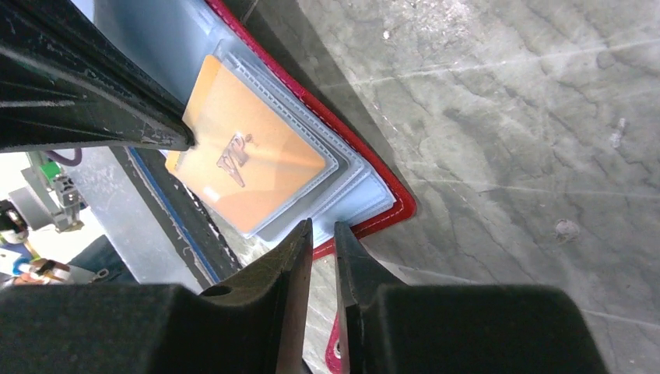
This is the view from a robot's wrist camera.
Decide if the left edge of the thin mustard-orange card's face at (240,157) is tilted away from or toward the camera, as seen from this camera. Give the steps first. Normal (right, down, forward): x=-0.40, y=0.60, z=-0.69
Result: Away
